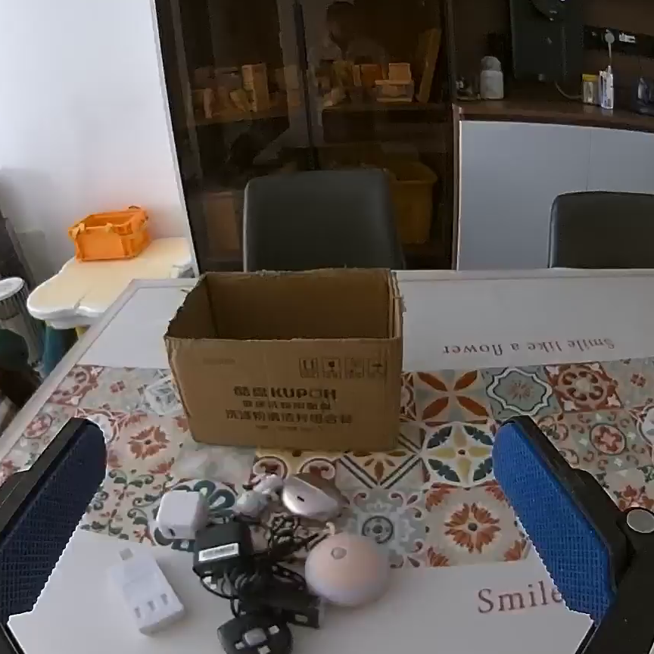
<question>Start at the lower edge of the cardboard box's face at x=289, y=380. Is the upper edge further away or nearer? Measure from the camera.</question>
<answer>Nearer.</answer>
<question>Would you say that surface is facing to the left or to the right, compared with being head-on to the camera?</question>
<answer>Left.</answer>
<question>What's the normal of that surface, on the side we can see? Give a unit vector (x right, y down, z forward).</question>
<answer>[-0.09, 0.56, -0.83]</answer>
